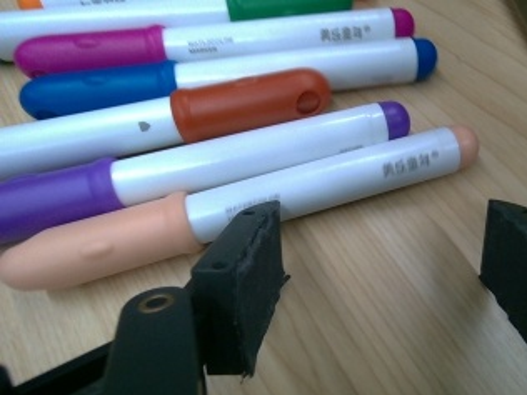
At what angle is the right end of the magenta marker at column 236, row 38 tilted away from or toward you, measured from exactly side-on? 5 degrees toward me.
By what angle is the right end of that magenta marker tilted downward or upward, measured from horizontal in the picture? 6 degrees upward.
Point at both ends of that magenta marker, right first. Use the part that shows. column 412, row 21 and column 14, row 60
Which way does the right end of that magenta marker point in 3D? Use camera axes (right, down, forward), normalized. x=0.98, y=-0.17, z=-0.09
